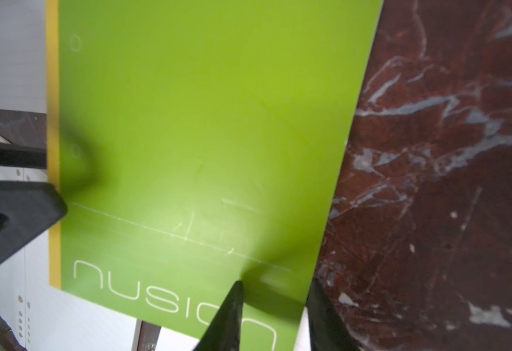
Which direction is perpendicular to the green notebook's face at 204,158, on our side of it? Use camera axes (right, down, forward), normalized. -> x=-0.23, y=0.18, z=-0.96
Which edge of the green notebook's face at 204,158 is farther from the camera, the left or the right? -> left
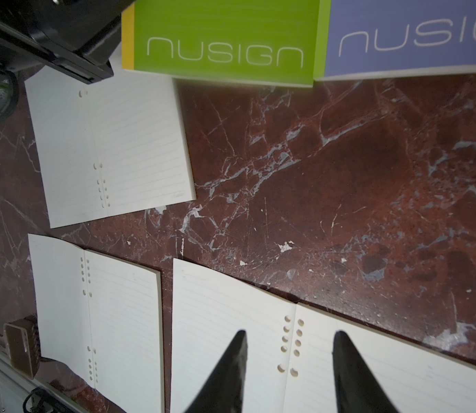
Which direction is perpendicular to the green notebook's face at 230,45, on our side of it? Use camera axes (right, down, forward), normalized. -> x=-0.24, y=0.19, z=-0.95
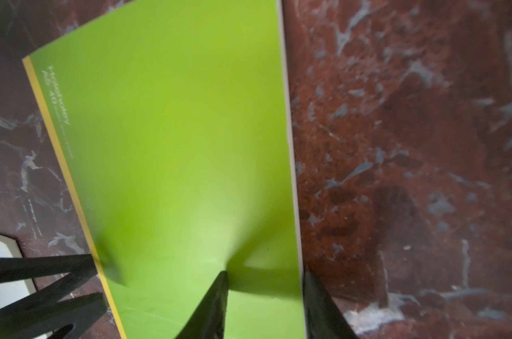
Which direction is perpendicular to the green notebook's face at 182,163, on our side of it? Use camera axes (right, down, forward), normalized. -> x=-0.32, y=0.24, z=-0.92
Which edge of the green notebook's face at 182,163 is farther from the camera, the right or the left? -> left
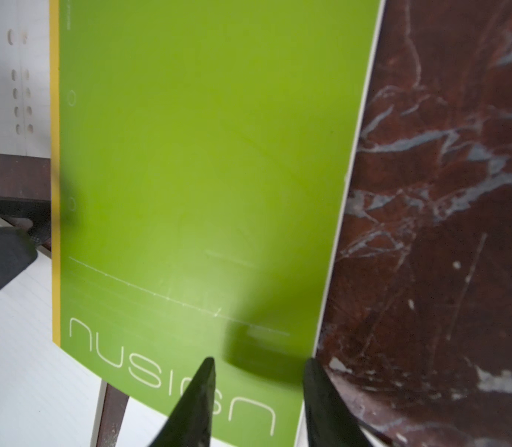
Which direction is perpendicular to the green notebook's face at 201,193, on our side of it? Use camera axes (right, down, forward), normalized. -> x=-0.33, y=0.12, z=-0.94
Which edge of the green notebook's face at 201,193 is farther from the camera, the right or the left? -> left
